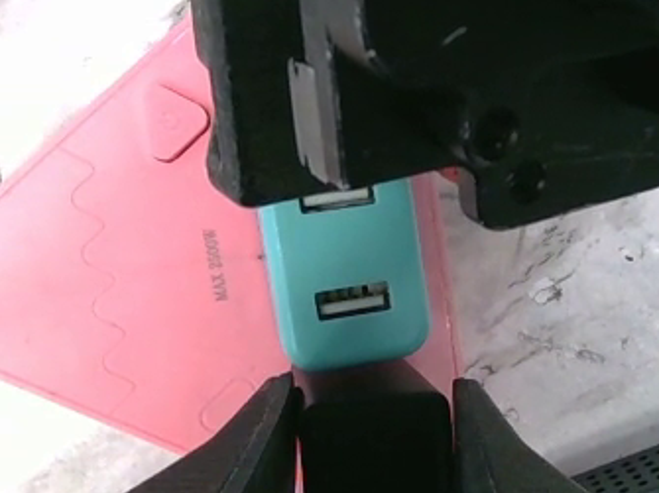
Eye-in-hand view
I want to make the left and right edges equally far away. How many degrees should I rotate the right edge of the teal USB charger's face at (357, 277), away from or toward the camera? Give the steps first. Normal (right, down, forward): x=0.06, y=-0.01, z=-1.00
Result: Turn it toward the camera by 6°
